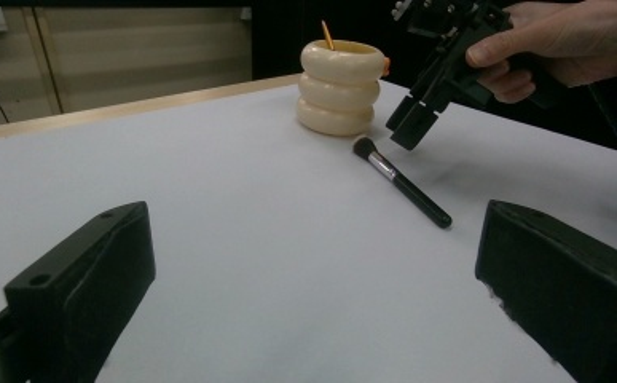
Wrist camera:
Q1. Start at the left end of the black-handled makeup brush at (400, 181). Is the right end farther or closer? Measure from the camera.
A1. closer

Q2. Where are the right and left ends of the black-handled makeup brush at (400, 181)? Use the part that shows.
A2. (449, 225) and (355, 140)

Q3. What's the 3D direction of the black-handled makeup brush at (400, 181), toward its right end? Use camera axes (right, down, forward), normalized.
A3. (0.38, 0.55, -0.74)

